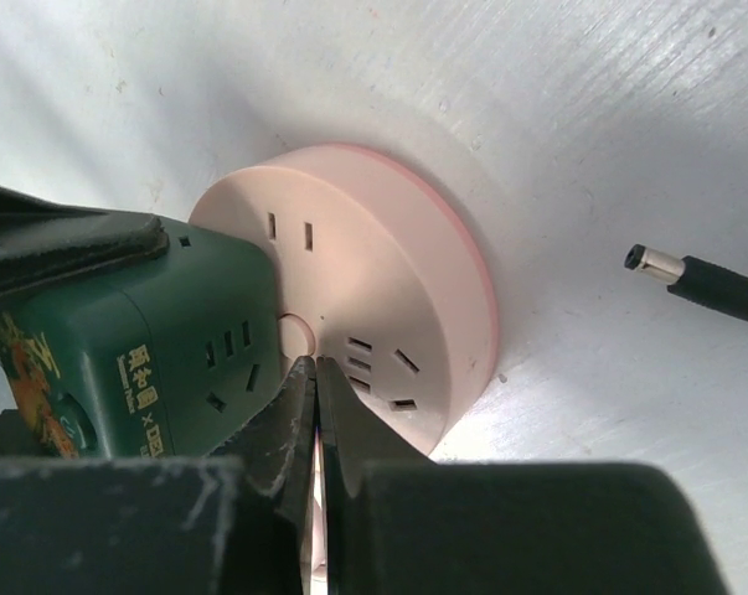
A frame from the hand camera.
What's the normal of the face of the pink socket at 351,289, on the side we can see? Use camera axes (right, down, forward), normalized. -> [-0.55, 0.38, -0.74]
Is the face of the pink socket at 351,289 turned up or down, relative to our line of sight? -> down
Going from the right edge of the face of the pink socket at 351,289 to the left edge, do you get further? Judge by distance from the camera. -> yes
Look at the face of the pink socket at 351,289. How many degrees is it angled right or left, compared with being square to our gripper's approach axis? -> left by 40 deg
